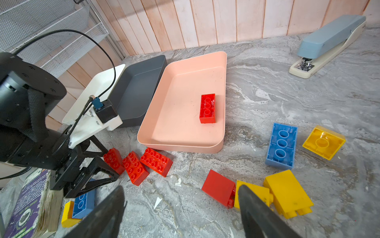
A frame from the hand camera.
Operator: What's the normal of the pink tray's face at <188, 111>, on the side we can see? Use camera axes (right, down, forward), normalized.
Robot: (-0.29, -0.58, -0.76)
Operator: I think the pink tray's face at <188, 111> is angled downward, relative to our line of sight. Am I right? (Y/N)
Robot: N
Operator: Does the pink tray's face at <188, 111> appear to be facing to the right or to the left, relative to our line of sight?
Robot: Left.
